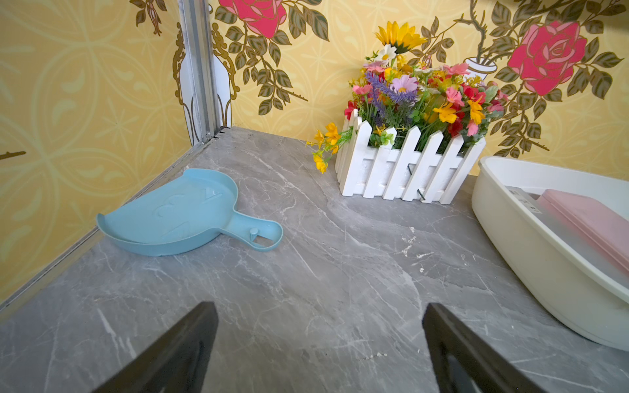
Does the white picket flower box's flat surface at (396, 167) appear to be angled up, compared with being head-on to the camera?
no
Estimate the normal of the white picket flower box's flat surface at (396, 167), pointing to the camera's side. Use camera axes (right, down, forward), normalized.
x=0.07, y=0.65, z=-0.76
